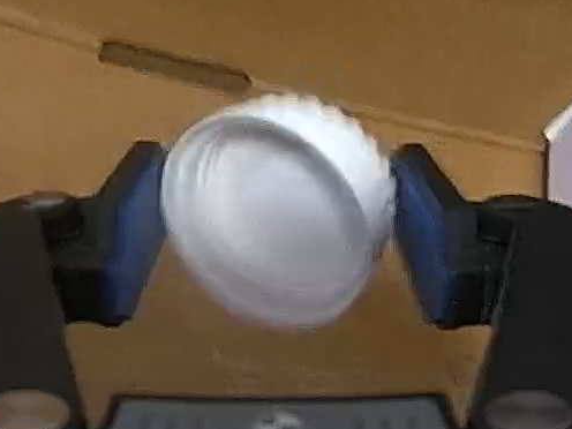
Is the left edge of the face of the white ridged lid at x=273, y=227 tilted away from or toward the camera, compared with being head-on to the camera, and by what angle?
20 degrees away
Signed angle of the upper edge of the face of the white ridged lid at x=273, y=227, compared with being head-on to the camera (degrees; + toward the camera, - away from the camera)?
17
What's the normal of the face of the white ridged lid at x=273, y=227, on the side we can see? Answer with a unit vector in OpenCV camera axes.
[-0.31, 0.26, -0.91]
